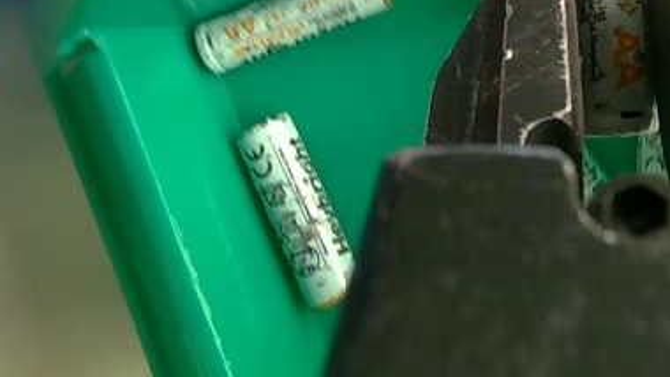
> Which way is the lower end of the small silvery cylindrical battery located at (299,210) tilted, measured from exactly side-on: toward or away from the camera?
Away
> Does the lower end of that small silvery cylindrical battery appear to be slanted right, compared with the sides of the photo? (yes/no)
Yes
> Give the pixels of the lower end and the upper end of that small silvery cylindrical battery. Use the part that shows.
(340,300) and (259,123)
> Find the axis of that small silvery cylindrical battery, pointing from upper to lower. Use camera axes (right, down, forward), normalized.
x=0.43, y=0.88, z=0.18
